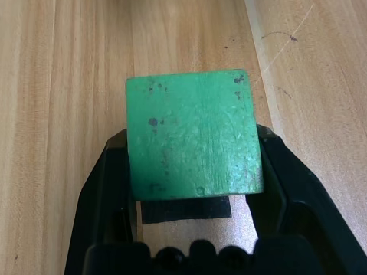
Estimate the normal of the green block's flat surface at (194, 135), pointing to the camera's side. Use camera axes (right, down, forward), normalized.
x=0.01, y=-0.23, z=-0.97

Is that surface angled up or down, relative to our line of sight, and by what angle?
13 degrees up

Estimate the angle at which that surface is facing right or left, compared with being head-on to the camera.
3 degrees right

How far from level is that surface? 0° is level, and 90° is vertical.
3 degrees

